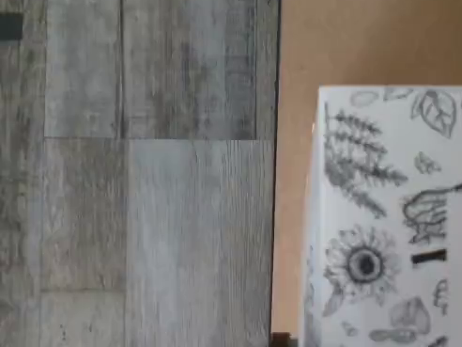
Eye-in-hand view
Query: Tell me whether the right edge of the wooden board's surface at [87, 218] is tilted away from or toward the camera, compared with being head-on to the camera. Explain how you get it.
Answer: Normal (right, down, forward): x=-0.11, y=0.04, z=-0.99
Result: toward the camera
